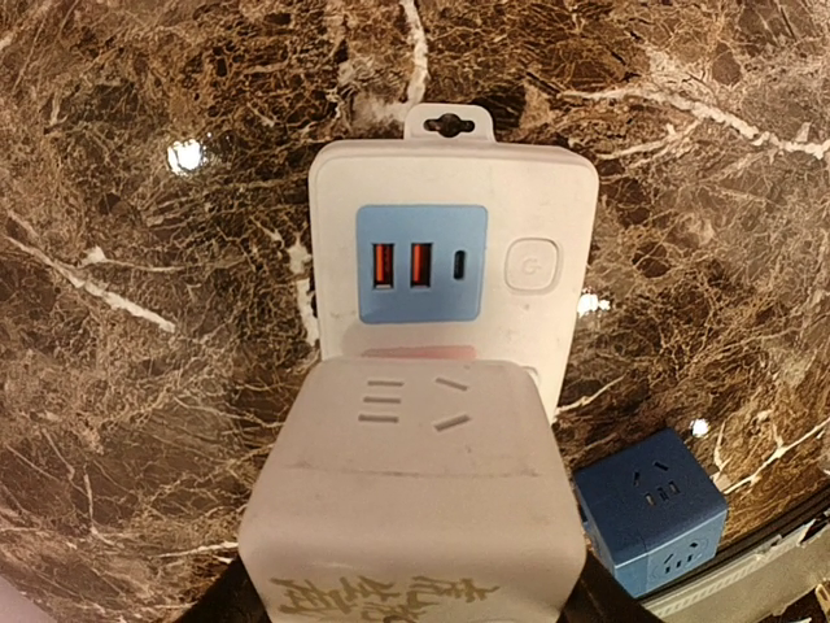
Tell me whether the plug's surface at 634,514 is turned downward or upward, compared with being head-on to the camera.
Up.
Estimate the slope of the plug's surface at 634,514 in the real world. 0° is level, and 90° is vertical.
90°.
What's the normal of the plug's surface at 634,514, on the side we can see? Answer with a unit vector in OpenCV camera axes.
[-0.40, -0.80, -0.45]
